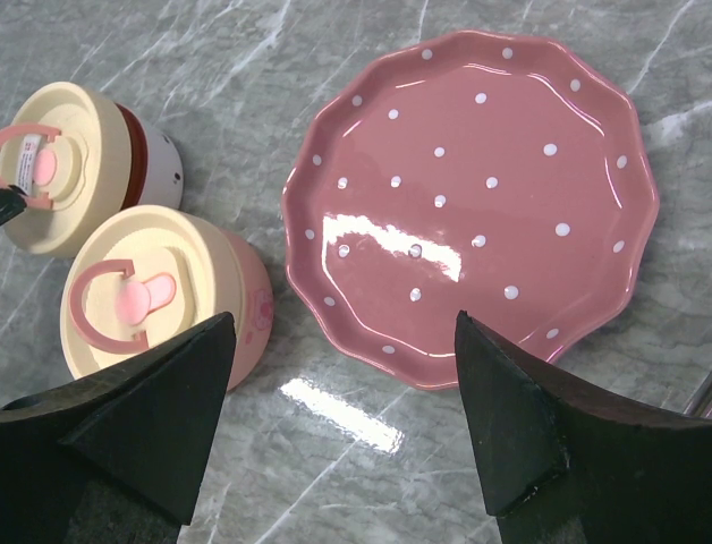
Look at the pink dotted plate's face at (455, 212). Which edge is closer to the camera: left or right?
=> Right
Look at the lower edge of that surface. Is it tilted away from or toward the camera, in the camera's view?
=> Toward
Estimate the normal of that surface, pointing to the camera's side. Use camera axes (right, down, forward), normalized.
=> x=-0.37, y=-0.15, z=-0.92
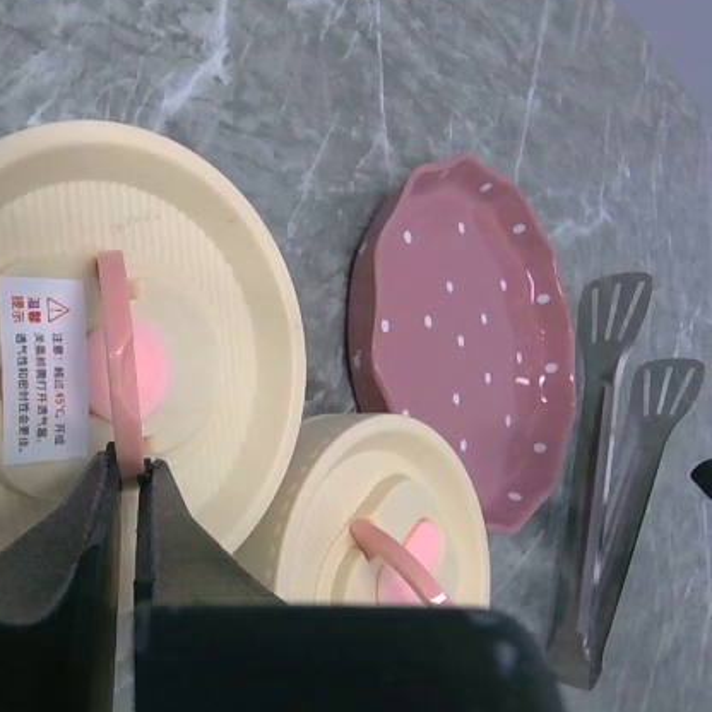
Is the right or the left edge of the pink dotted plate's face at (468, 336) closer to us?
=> Left
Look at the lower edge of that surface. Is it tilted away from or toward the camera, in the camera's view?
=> Toward
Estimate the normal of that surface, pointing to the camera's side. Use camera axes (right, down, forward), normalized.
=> x=0.78, y=-0.10, z=-0.61
